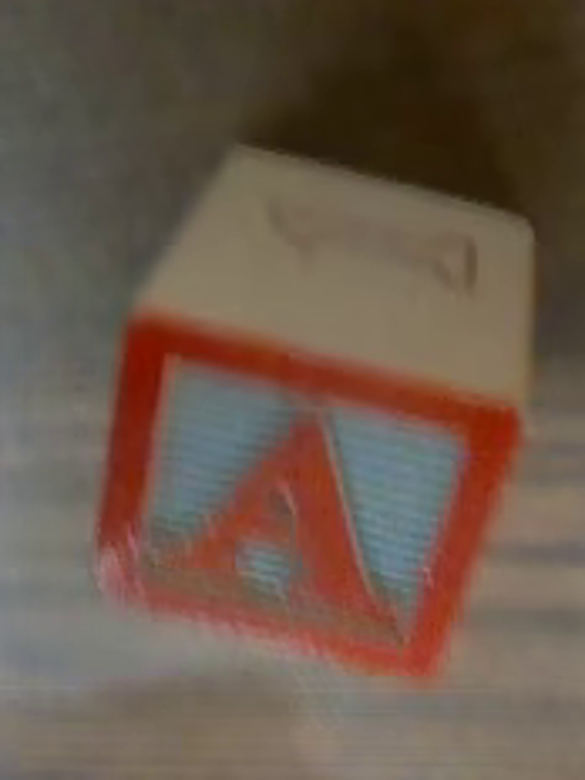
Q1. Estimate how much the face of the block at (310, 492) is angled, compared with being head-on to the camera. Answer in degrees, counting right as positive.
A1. -14

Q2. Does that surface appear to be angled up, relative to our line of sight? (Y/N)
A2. N

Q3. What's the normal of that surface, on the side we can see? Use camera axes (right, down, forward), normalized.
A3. (-0.20, 0.52, -0.83)

